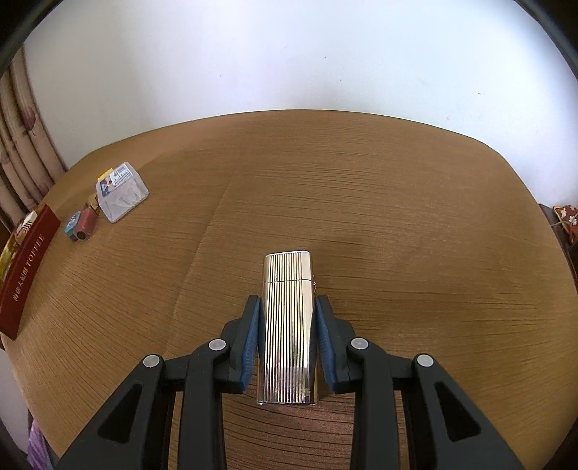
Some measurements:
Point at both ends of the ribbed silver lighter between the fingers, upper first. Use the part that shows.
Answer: (287, 250) and (288, 404)
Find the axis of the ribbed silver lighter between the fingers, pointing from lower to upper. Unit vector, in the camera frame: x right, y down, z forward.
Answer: (-0.01, -0.83, 0.56)
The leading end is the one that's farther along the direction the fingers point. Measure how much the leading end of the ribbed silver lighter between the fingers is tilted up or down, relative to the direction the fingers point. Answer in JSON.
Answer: {"direction": "up", "degrees": 44}
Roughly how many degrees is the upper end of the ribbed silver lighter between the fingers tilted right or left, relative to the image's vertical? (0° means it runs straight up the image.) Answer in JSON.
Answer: {"direction": "none", "degrees": 0}
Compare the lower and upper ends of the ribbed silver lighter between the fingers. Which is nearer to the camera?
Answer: Lower
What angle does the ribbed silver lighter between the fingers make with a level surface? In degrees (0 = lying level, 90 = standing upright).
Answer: 6°
